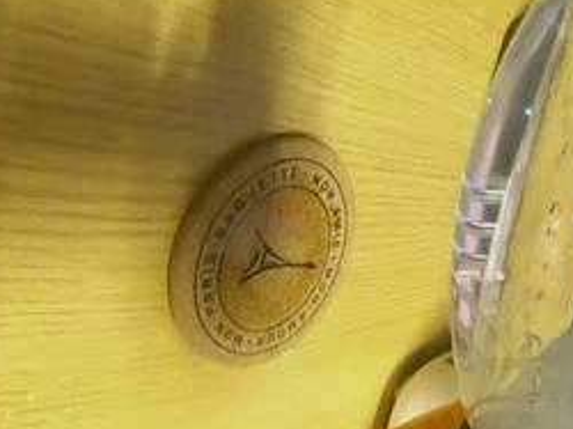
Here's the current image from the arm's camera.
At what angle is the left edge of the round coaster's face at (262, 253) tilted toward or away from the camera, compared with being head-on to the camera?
Toward the camera by 47 degrees.

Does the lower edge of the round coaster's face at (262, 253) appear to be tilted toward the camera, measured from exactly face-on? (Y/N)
N

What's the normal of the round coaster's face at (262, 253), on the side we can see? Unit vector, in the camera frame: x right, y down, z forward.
(0.72, 0.27, -0.64)

